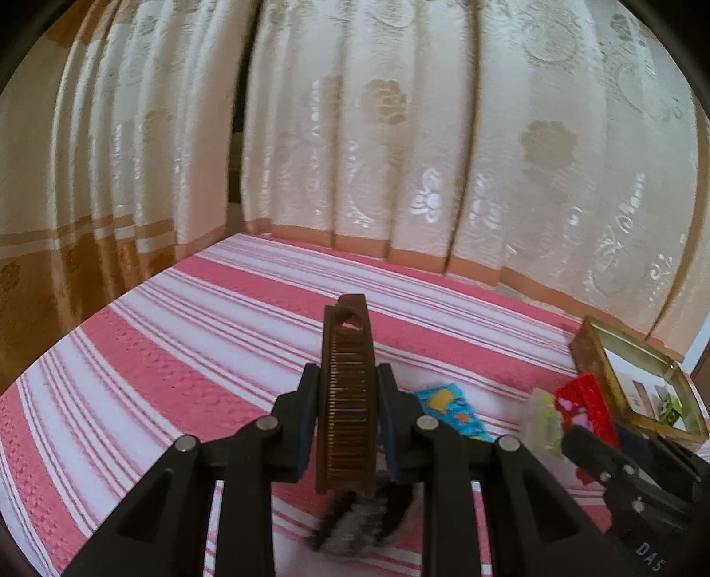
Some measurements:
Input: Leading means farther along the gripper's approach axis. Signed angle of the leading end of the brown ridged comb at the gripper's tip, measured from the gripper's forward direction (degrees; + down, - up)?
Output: -36
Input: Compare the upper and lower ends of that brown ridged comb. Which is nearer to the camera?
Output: lower
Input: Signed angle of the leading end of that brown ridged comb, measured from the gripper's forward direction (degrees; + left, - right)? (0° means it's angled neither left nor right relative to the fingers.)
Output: -1
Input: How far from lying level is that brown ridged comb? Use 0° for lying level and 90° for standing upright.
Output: 19°
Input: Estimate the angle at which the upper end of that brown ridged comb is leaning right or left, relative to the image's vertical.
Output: right by 1°
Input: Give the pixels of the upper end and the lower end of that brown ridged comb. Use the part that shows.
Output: (349, 294) and (346, 496)
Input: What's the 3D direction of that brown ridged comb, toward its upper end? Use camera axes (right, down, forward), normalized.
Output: [0.00, -0.74, 0.67]
